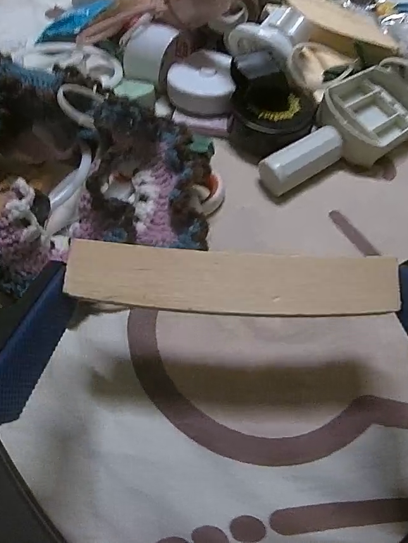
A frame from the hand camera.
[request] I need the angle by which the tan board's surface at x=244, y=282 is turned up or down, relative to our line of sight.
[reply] up by 8°
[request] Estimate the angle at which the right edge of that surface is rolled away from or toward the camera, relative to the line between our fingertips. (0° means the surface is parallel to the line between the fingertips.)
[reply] 0°
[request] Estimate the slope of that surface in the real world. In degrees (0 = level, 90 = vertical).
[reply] 16°
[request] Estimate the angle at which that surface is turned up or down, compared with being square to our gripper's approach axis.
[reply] up by 42°
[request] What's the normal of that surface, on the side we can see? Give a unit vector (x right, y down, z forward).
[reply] [-0.05, -0.16, -0.99]
